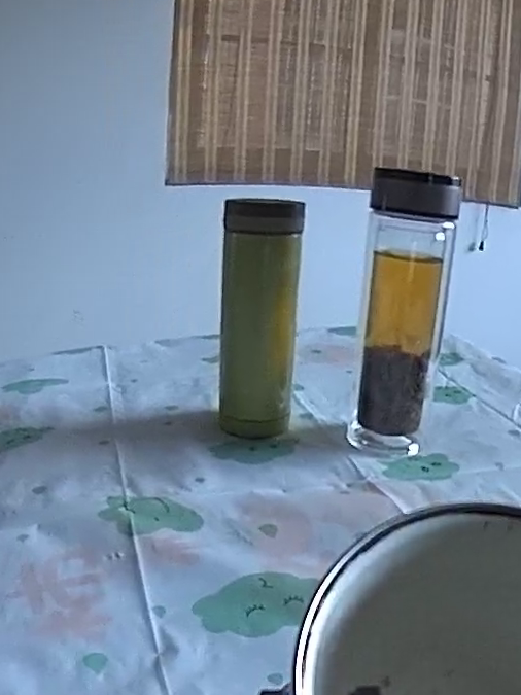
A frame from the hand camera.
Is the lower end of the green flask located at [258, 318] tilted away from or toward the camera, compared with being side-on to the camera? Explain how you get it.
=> Ends: lower [257, 439]; upper [261, 199]
Axis, upper to lower (right, down, forward): x=-0.01, y=0.96, z=0.27
Result: Away from the camera.
